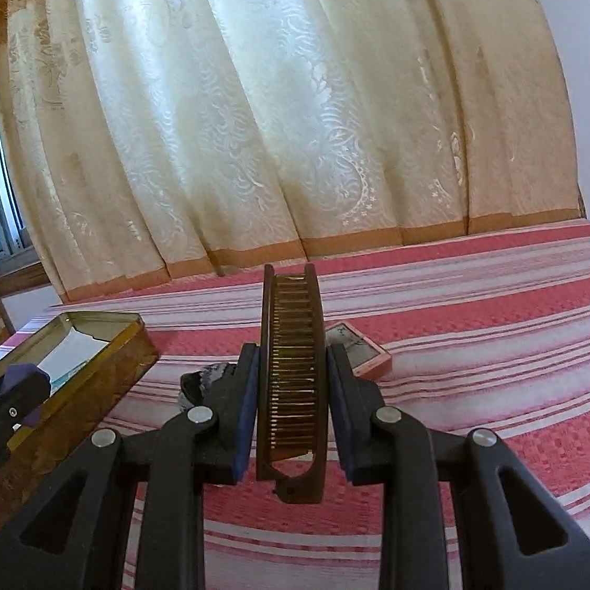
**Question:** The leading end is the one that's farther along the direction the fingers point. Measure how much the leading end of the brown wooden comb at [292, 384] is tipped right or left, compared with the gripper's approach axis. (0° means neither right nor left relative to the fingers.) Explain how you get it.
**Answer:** Ends: upper [295, 264]; lower [289, 503]
Axis, lower to upper (right, down, forward): (0.02, -0.78, 0.62)
Fingers: (-0.01, -0.33, 0.94)
Result: 2 degrees right

